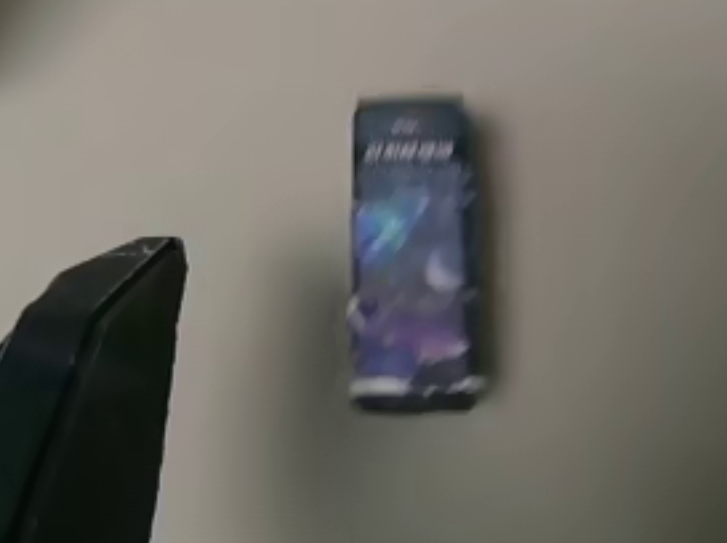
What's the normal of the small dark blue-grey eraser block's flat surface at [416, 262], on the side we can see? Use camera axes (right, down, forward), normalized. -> [-0.12, -0.15, -0.98]
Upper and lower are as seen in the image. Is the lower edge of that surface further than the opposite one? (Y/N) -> N
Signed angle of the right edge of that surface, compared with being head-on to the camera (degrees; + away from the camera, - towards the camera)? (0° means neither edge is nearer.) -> -4
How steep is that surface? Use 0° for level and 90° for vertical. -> 0°
